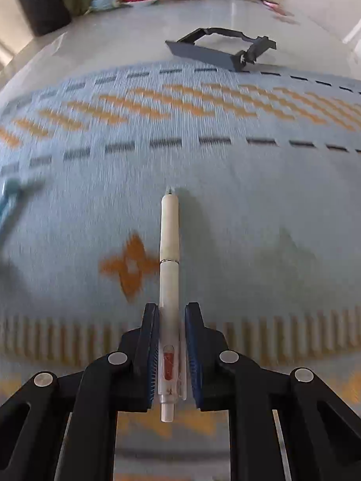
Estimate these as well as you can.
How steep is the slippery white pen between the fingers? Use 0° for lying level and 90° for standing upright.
7 deg.
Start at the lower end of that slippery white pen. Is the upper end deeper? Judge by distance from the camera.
Yes.
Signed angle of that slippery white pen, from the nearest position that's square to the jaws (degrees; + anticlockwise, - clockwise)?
1
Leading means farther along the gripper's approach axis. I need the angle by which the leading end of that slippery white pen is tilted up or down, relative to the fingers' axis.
Up by 48 deg.
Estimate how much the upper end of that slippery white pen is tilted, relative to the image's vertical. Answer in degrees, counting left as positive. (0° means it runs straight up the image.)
1
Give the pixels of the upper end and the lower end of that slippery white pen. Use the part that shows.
[168, 189] and [172, 421]
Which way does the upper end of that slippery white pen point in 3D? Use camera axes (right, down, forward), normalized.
[-0.04, -0.88, 0.48]
